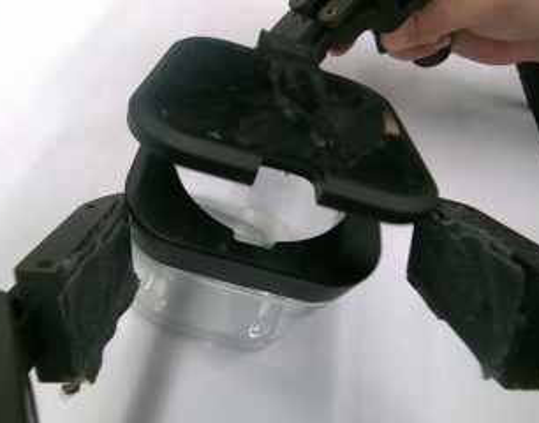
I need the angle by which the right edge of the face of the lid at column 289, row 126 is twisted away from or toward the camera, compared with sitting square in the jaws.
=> Away by 12 degrees.
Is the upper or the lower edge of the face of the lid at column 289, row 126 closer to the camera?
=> Lower.
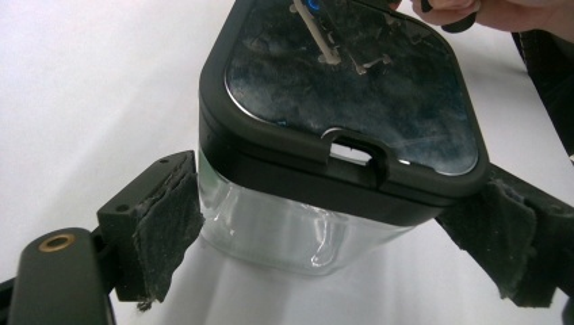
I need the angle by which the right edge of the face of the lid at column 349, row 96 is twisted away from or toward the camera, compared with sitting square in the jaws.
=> Away by 13 degrees.
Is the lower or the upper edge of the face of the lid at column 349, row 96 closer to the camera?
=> Lower.
